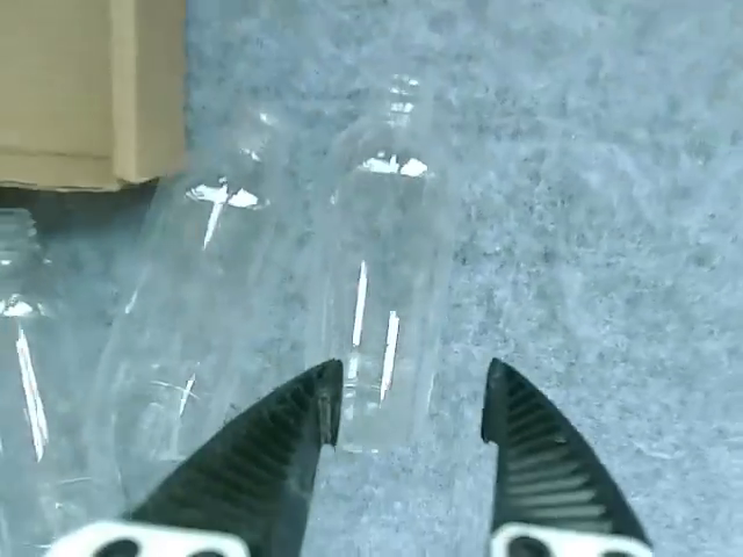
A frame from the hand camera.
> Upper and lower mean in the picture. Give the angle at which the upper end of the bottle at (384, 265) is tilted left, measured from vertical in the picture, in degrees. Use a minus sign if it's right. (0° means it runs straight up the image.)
-2
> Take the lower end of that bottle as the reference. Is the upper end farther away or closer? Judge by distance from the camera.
Closer.
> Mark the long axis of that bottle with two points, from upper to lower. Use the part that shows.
(390, 74) and (378, 452)
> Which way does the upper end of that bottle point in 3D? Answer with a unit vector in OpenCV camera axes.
[0.02, -0.96, -0.29]
